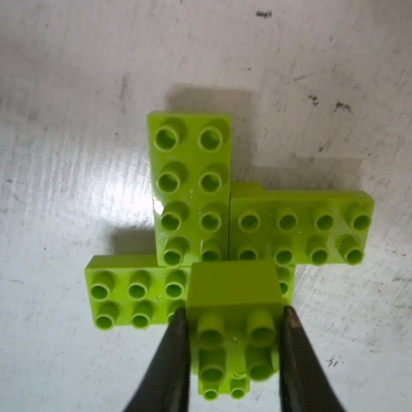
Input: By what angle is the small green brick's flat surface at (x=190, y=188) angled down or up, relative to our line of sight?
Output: down by 19°
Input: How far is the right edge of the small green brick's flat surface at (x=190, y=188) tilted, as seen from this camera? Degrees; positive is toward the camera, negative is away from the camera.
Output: 4
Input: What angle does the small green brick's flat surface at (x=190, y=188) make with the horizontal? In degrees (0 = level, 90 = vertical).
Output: 2°
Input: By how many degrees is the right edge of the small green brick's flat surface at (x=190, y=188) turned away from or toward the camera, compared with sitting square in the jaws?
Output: away by 6°
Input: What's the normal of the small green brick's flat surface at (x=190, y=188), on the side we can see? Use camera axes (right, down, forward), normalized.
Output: x=0.00, y=0.39, z=-0.92
